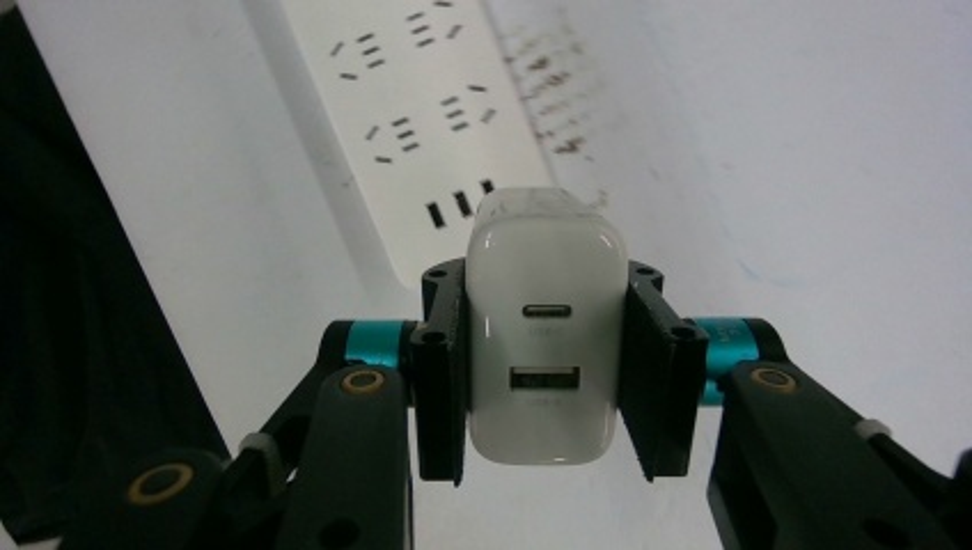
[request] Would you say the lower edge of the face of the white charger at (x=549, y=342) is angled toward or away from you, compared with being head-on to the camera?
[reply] Away.
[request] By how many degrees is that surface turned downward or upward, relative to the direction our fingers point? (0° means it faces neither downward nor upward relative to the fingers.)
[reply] 3 degrees up.
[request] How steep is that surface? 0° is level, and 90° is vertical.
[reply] 10 degrees.
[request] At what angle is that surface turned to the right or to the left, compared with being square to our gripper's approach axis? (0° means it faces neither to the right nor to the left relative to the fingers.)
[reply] 1 degree left.
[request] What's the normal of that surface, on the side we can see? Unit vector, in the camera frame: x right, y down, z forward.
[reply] [-0.01, 0.26, -0.97]
